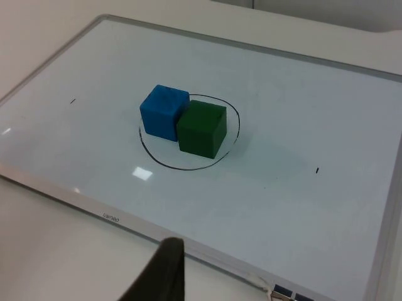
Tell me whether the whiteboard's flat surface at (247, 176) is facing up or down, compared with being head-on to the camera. up
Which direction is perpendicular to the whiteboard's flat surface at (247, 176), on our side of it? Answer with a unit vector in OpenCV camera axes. (-0.07, -0.68, -0.73)
